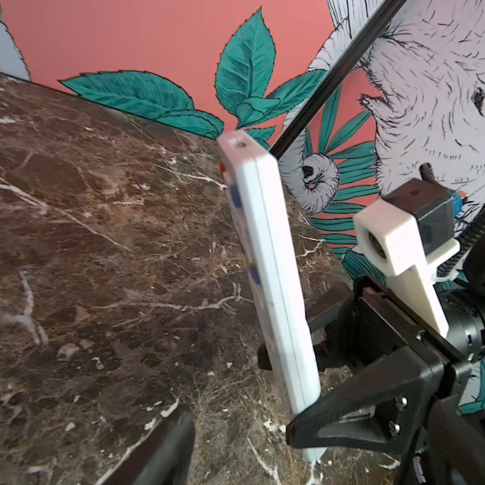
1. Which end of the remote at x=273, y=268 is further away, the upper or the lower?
Lower
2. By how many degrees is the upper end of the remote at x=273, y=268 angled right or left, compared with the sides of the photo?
12° left
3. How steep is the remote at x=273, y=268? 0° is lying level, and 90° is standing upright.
41°
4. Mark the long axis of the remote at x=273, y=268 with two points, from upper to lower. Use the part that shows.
x=243, y=129 and x=303, y=412
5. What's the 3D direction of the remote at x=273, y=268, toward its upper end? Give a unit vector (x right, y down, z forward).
[-0.23, -0.85, -0.47]
